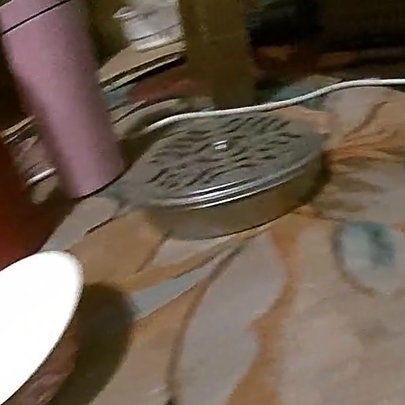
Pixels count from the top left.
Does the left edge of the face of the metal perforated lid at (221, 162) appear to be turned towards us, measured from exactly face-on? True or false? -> false
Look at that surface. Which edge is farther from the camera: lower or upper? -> upper
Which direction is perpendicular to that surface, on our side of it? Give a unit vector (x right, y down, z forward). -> (-0.25, -0.82, -0.51)
